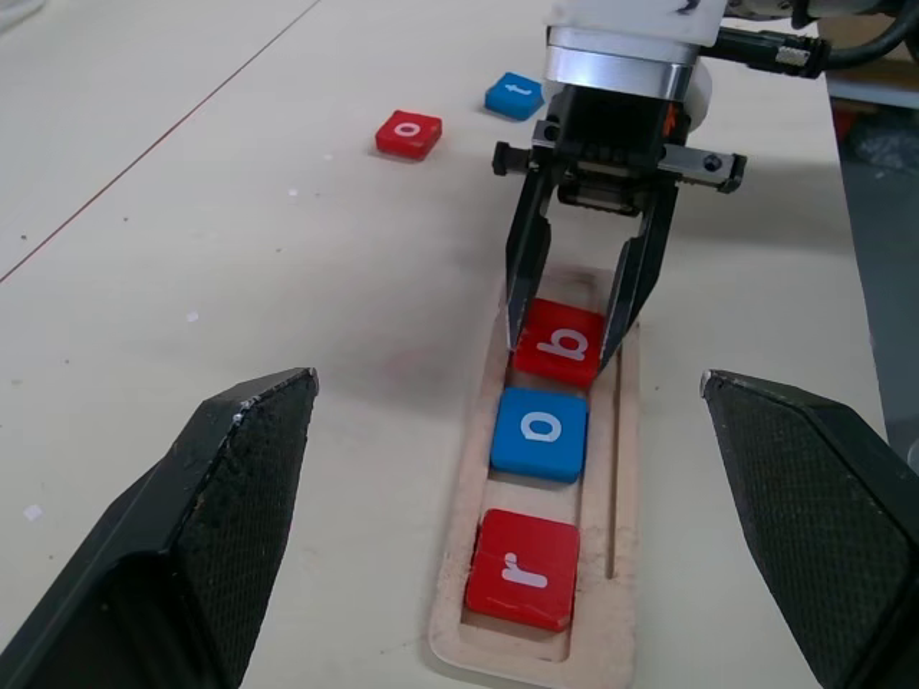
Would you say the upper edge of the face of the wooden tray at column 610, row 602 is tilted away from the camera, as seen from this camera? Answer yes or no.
yes
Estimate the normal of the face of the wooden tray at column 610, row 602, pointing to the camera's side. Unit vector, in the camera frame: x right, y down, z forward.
[-0.03, -0.62, -0.79]
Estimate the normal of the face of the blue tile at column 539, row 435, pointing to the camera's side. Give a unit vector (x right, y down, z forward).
[-0.02, -0.61, -0.79]
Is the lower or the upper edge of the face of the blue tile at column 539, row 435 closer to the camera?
the lower edge
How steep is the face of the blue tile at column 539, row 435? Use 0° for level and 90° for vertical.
3°
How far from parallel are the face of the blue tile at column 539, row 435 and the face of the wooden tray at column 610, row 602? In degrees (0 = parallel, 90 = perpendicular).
1°
